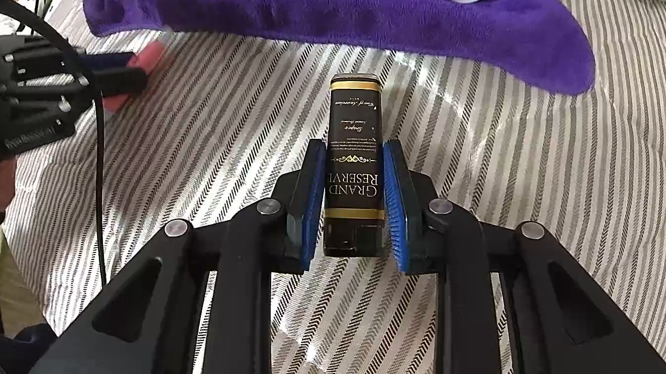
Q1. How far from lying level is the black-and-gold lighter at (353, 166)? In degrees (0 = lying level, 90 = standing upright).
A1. 1°.

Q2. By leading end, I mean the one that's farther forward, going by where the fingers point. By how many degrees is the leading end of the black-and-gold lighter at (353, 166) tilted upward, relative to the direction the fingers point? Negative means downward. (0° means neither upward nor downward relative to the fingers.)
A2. 43

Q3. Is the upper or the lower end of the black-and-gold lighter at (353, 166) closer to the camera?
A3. Lower.

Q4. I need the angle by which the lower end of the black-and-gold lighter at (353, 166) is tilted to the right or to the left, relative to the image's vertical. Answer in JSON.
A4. {"direction": "left", "degrees": 2}

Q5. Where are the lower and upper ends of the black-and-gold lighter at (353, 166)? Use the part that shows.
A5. (351, 257) and (356, 73)

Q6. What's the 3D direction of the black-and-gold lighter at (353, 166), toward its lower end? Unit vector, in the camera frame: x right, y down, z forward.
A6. [-0.05, 0.98, -0.18]

